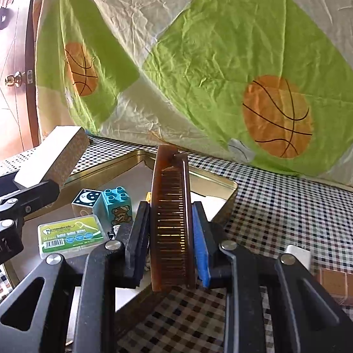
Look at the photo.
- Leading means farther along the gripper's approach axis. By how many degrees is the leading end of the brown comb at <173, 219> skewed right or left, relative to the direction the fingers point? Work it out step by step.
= Ends: upper <172, 145>; lower <174, 292>
Axis, lower to upper (right, down, forward): (-0.03, -0.84, 0.54)
Fingers: (-0.04, -0.35, 0.93)
Result: 0°
